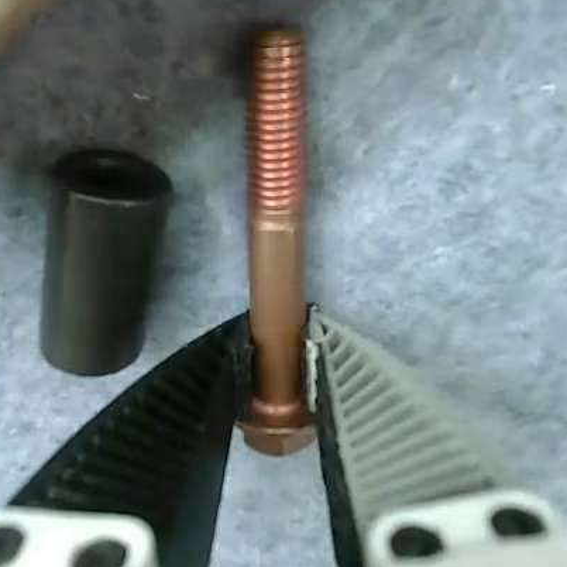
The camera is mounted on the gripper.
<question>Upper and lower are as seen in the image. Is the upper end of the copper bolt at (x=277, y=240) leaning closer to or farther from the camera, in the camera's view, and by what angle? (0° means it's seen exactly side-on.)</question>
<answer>closer to the camera by 25°</answer>
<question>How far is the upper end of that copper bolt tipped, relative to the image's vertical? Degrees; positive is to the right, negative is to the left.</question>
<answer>0</answer>
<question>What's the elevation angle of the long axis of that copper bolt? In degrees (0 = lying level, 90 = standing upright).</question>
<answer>9°</answer>
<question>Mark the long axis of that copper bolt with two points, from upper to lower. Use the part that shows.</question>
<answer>(x=275, y=27) and (x=279, y=454)</answer>
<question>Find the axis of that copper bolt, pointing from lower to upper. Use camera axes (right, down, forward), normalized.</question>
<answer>(-0.01, -0.90, -0.44)</answer>
